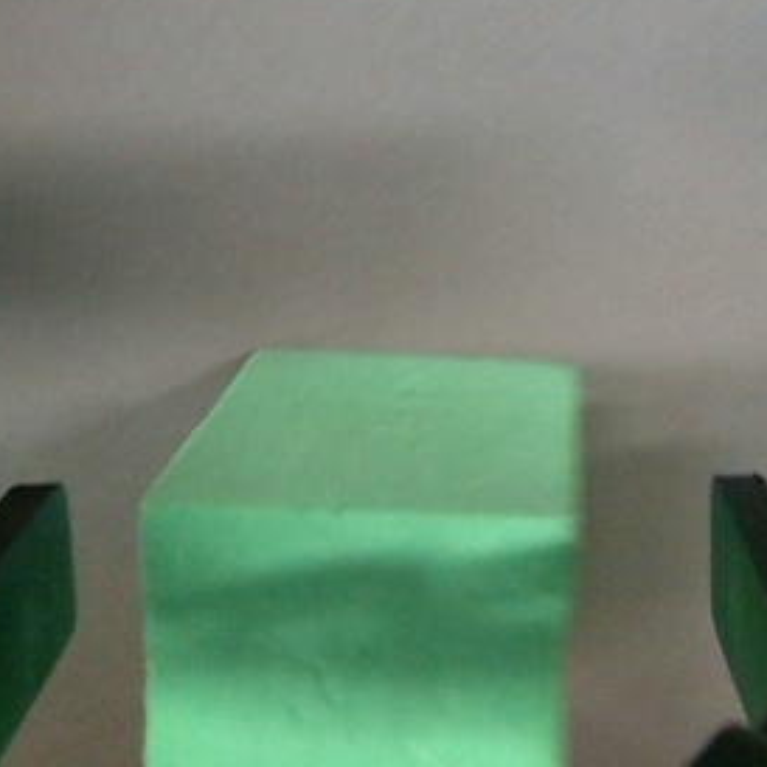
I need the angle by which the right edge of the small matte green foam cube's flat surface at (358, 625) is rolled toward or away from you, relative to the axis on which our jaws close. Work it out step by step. Normal (right, down, forward): [-0.13, 0.32, -0.94]
Line between the fingertips: [1.00, -0.01, -0.07]
Result: toward me by 4°
